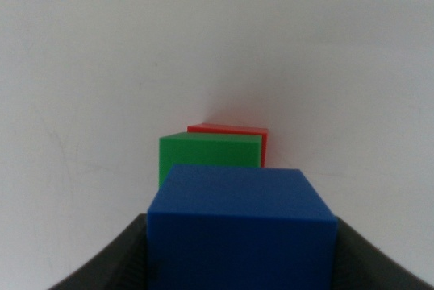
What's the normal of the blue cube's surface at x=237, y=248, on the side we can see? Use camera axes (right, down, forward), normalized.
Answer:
[0.03, 0.13, -0.99]
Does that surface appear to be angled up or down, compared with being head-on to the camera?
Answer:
Down
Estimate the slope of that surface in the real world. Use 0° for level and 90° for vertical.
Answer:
8°
